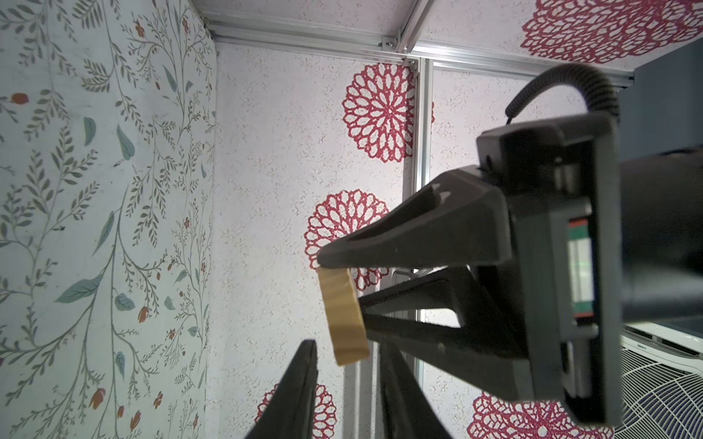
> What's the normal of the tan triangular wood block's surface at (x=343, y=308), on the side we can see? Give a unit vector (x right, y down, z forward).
x=-0.20, y=-0.45, z=-0.87
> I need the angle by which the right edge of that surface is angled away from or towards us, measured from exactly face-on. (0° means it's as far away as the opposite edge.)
13° towards us
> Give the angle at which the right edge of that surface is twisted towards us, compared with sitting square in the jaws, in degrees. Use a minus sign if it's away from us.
13
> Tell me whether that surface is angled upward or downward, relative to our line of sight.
upward
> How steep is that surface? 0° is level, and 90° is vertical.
71°
